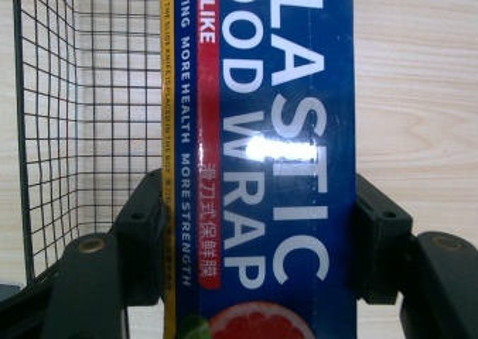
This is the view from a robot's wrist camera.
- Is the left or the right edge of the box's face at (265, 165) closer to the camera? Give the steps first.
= Normal (right, down, forward): [0.17, -0.05, -0.98]
Result: left
